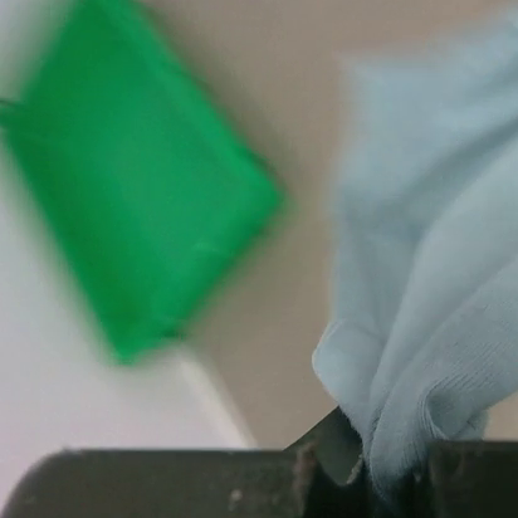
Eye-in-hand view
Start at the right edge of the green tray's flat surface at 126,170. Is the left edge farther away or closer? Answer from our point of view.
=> Farther away
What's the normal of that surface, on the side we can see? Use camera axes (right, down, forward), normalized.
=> x=-0.64, y=0.00, z=-0.77
